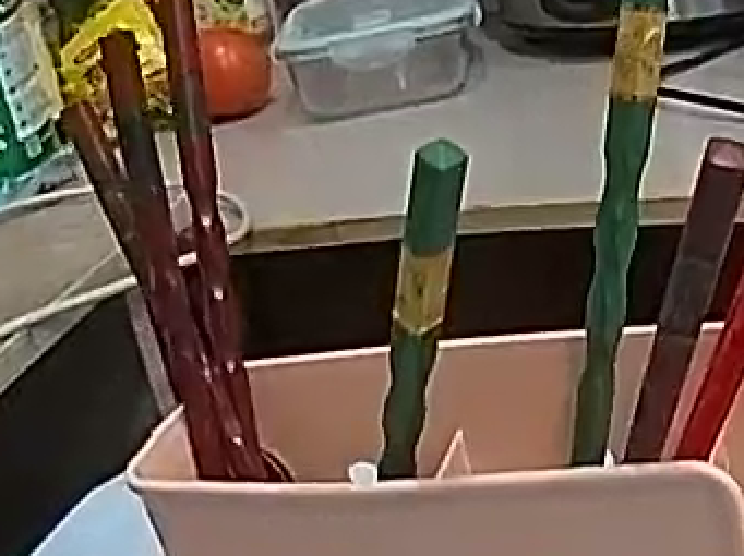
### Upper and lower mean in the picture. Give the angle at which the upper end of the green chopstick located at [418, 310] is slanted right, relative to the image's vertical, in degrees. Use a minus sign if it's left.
8

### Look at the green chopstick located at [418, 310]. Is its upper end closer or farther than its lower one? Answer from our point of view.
closer

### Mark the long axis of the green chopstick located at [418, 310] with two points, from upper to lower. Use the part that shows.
[443, 140] and [395, 482]

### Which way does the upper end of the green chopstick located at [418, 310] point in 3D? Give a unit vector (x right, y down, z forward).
[0.07, -0.73, -0.68]

